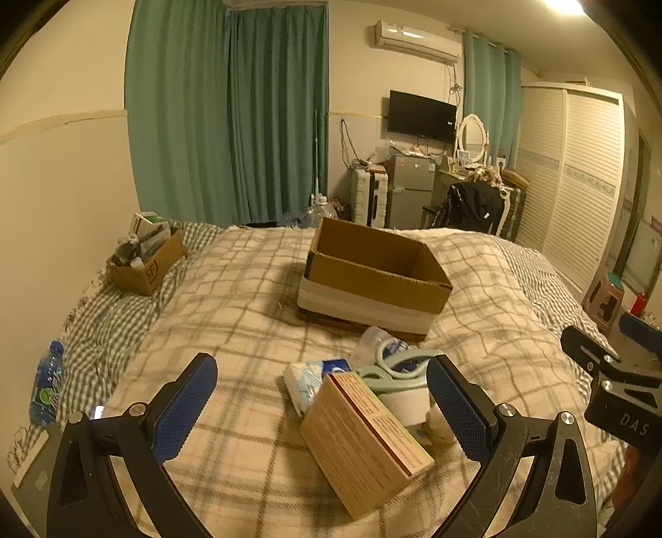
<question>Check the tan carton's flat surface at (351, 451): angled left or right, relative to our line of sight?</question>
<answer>left</answer>
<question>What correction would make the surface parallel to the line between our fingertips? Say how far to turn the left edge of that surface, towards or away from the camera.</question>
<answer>turn it towards the camera by 53°</answer>
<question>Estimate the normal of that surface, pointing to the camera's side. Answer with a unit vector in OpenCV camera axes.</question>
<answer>(-0.77, -0.24, -0.59)</answer>
